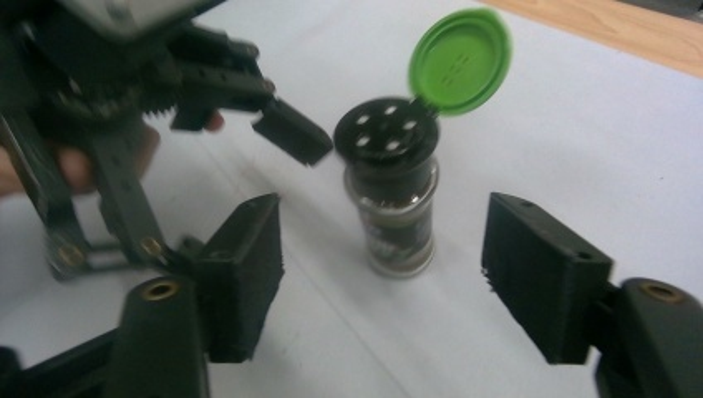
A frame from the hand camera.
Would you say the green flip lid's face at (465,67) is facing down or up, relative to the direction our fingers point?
Up
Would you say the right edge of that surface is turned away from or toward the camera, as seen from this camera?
Toward
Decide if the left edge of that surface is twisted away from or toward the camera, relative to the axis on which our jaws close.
Away
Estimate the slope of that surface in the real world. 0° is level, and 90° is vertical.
38 degrees
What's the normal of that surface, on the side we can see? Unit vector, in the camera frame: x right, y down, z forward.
[-0.50, 0.01, -0.87]
